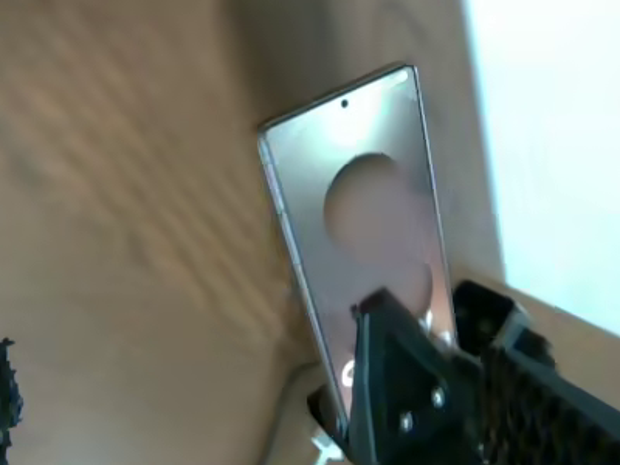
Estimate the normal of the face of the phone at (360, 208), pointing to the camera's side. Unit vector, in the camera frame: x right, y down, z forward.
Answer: (0.51, 0.33, -0.79)
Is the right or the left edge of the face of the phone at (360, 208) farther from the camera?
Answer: the right edge
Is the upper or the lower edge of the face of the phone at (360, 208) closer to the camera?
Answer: the upper edge
